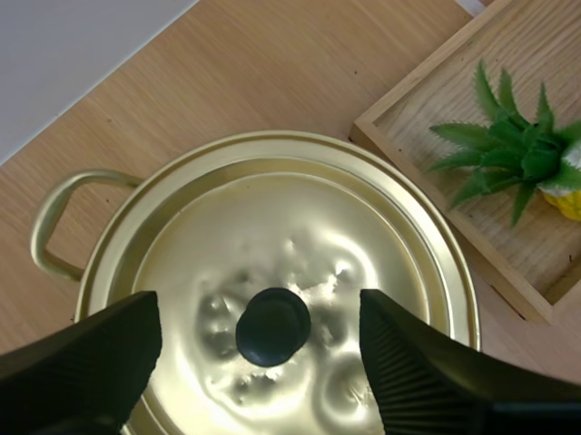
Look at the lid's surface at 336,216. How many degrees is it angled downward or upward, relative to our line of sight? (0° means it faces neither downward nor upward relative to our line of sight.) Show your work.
Normal (right, down, forward): x=-0.05, y=-0.15, z=-0.99
Result: 9 deg up.
